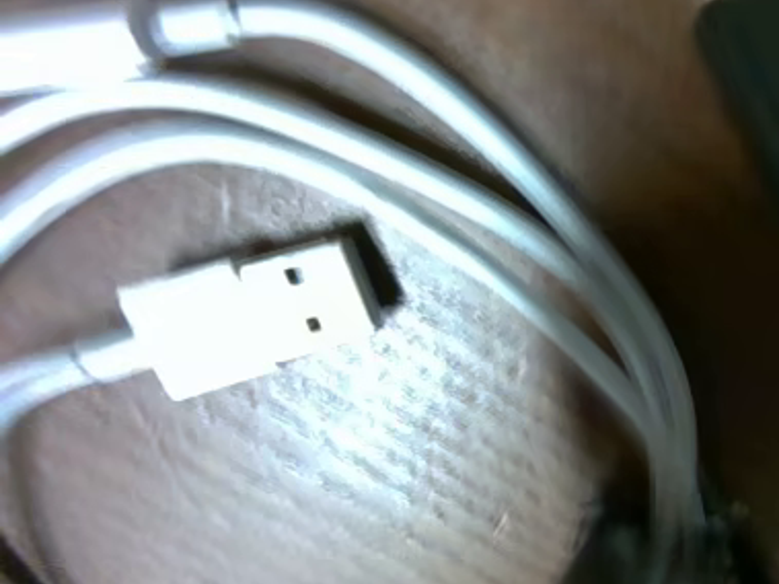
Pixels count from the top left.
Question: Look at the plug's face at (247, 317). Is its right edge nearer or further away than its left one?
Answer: Nearer

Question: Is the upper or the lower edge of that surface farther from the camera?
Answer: The lower edge

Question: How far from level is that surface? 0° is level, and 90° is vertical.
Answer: 2°

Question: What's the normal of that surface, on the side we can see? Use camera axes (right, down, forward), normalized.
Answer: x=-0.32, y=0.32, z=-0.89

